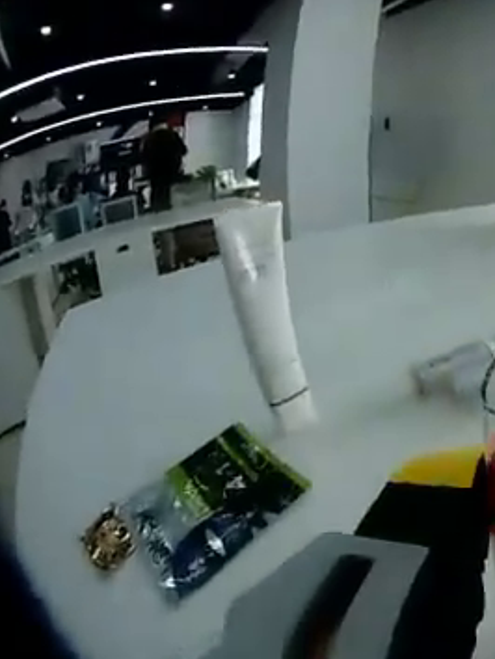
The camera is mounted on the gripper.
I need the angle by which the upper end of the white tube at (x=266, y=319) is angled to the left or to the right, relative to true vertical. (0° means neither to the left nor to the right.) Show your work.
Ends: upper (x=249, y=206); lower (x=298, y=427)
Axis, lower to upper (right, down, forward): (-0.24, -0.92, -0.33)
Up: (-0.23, -0.90, -0.36)
Result: 0 degrees.

